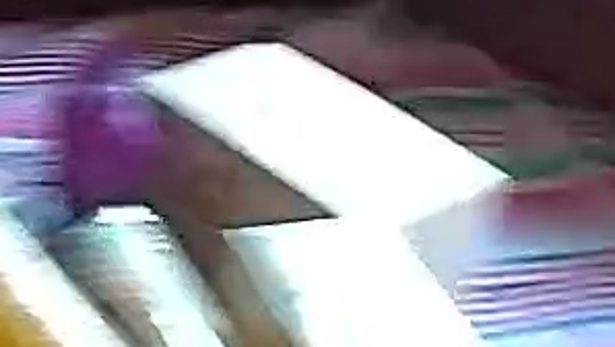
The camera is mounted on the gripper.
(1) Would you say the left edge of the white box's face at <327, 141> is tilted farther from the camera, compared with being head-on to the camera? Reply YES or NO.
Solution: NO
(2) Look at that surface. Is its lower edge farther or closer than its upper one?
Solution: Closer
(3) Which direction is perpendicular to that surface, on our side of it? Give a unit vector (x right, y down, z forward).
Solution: x=0.10, y=-0.84, z=-0.54
